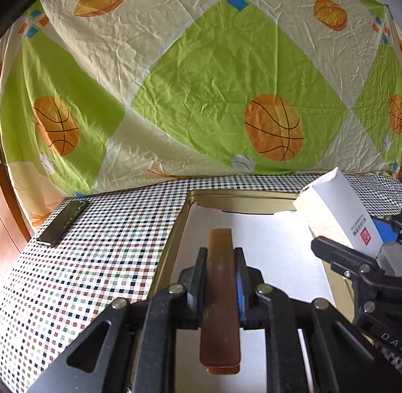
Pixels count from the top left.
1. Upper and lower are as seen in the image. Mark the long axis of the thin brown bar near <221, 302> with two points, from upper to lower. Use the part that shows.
<221, 228> and <221, 374>
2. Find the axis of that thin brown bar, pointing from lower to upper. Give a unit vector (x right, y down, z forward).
x=0.10, y=-0.40, z=0.91
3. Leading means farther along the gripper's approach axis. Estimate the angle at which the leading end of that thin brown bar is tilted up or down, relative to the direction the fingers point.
11 deg up
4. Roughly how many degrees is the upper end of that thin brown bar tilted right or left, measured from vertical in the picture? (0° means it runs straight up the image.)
0 deg
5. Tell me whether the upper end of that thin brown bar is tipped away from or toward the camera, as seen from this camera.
away from the camera
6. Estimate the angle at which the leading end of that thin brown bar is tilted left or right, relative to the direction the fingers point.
1 deg right
